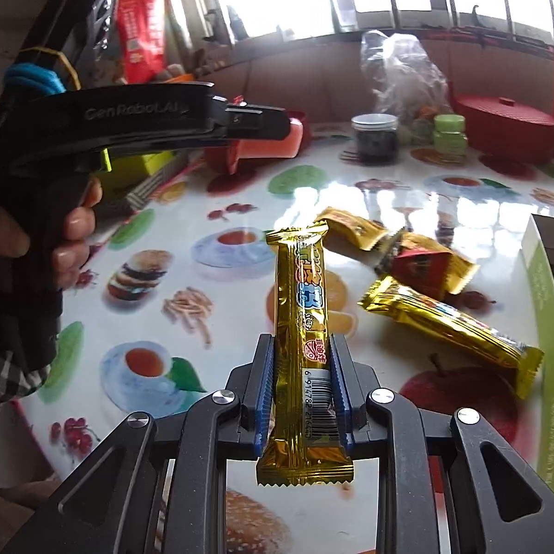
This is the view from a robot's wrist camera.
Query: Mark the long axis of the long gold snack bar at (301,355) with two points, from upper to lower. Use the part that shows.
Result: (300,222) and (303,485)
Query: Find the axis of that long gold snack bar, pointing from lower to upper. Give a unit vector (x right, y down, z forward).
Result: x=0.04, y=-0.81, z=0.59
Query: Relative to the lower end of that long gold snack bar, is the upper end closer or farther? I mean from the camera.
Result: Farther.
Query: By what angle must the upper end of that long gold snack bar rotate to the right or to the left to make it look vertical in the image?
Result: Turn it 1 degree to the right.
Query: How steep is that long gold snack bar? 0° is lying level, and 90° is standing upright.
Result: 9 degrees.
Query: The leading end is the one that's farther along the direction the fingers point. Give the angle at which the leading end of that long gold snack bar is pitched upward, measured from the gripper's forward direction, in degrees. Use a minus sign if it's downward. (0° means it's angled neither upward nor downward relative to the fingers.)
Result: 37
